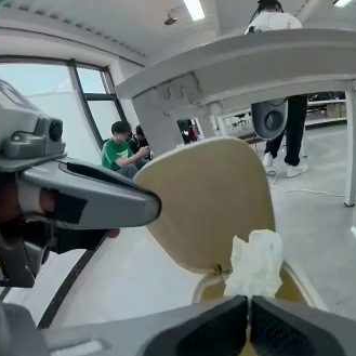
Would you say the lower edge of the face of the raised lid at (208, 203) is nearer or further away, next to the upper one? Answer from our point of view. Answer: Further away
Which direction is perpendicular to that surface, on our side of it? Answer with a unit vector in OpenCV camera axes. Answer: x=-0.13, y=0.41, z=-0.90
